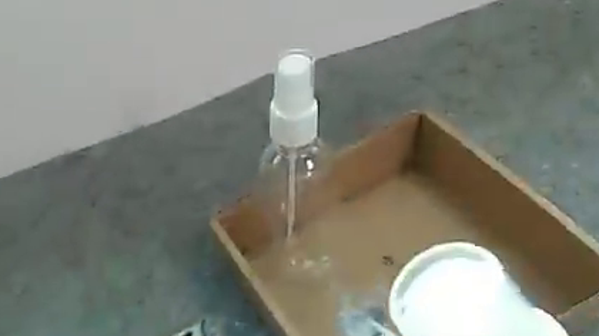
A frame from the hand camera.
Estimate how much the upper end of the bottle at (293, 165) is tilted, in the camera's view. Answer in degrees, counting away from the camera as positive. -53
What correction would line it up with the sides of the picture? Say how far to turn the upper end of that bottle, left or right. turn it left by 1 deg
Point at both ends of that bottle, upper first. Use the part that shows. (294, 51) and (292, 274)
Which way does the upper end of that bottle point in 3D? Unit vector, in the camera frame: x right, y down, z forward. x=0.01, y=-0.62, z=-0.78
